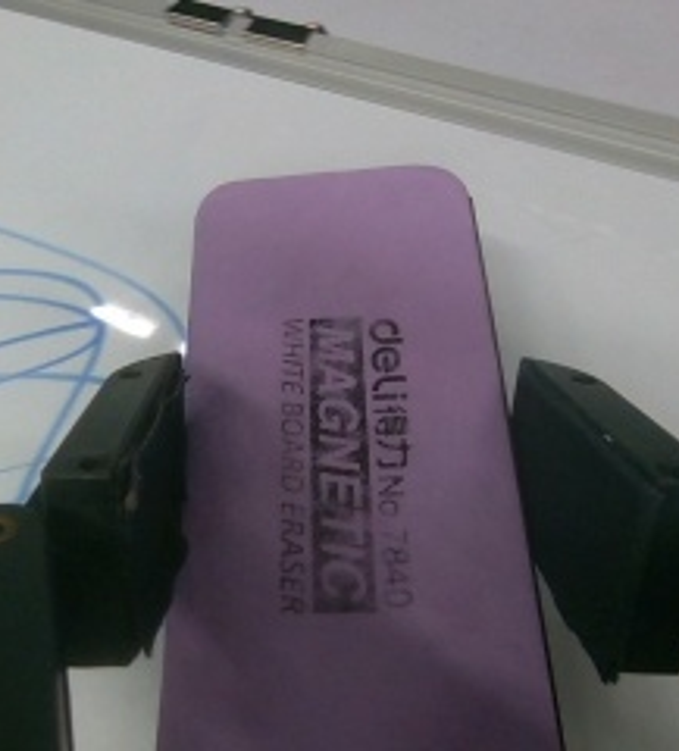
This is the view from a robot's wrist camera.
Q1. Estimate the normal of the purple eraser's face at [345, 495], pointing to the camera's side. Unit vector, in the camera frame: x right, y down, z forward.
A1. x=0.00, y=-0.42, z=-0.91

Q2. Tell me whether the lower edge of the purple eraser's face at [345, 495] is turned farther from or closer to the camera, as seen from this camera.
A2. Closer.

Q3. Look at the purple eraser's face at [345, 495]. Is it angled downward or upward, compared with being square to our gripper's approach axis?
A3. Up.

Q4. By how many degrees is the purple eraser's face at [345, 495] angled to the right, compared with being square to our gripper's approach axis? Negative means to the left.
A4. -7

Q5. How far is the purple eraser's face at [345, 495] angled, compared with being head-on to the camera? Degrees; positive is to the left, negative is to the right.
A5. -1

